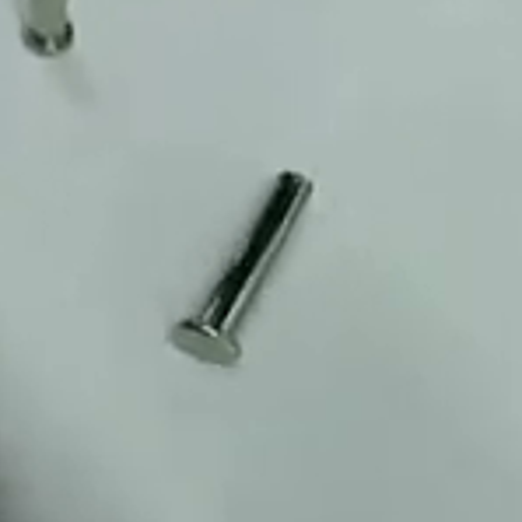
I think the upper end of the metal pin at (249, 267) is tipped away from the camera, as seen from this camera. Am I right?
Yep.
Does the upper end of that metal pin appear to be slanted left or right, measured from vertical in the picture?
Right.
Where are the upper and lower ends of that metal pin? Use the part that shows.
(300, 175) and (196, 356)
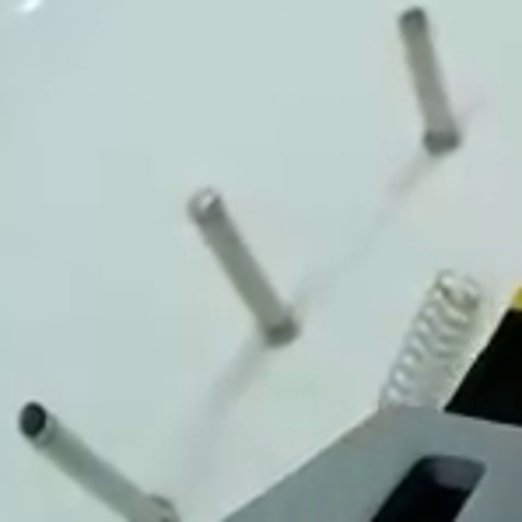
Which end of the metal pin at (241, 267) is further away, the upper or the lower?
Lower.
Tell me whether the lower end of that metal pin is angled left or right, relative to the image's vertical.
Right.
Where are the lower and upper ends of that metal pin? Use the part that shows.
(289, 338) and (198, 194)
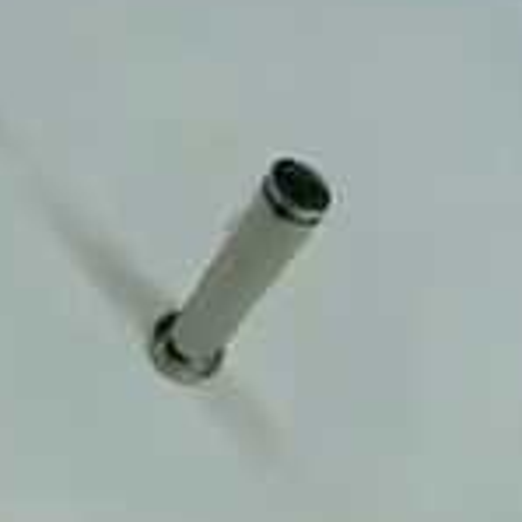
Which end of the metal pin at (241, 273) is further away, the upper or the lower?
Lower.
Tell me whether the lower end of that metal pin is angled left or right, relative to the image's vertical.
Left.
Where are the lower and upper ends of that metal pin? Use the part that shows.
(166, 376) and (311, 168)
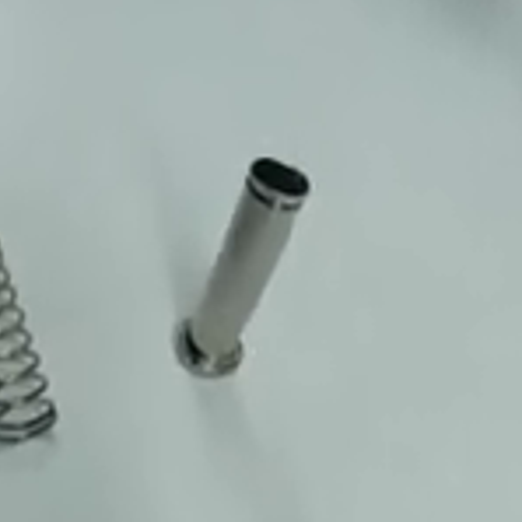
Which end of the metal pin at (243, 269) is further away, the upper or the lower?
Lower.
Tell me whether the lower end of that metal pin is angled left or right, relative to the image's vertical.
Left.
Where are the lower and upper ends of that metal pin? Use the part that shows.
(196, 374) and (286, 165)
